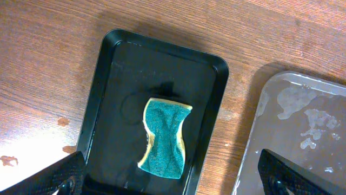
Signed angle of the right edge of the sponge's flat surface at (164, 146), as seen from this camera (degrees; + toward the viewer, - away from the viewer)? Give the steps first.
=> Normal (right, down, forward): (0.08, 0.04, -1.00)
Result: -2
